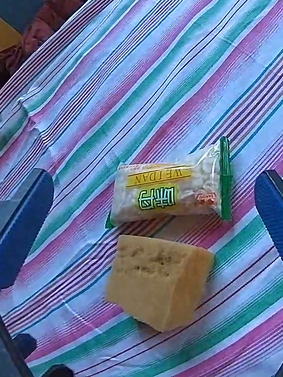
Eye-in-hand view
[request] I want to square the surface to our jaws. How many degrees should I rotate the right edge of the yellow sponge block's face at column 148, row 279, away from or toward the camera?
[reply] Turn it away from the camera by 40°
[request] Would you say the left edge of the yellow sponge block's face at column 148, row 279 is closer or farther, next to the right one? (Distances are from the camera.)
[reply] Farther
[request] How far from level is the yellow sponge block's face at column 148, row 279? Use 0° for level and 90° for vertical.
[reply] 11°
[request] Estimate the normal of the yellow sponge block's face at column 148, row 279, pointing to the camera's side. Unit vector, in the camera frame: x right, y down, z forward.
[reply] [-0.67, -0.34, -0.66]
